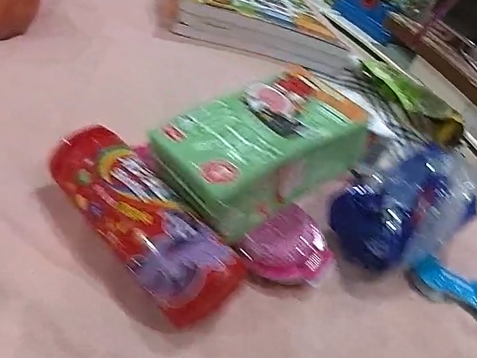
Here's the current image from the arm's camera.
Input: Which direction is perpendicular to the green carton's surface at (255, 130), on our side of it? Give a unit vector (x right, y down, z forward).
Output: (0.05, -0.66, -0.75)
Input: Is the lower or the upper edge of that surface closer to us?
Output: The lower edge.
